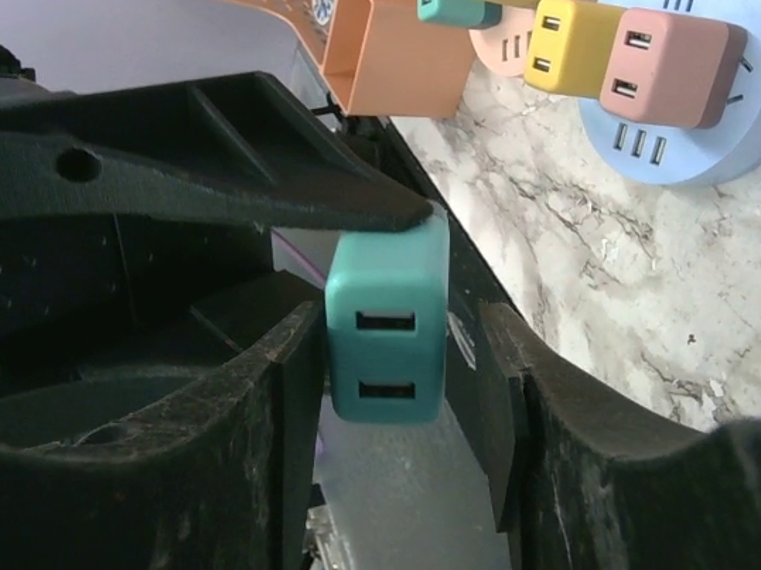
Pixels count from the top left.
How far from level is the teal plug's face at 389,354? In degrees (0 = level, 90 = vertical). 62 degrees
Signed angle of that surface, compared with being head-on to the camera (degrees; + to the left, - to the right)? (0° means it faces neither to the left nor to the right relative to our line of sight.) 5
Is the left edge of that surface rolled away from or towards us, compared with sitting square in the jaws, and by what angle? away from us by 1 degree
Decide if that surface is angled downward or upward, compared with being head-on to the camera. downward
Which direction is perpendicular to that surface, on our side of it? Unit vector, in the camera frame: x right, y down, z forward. x=-0.08, y=0.50, z=-0.86
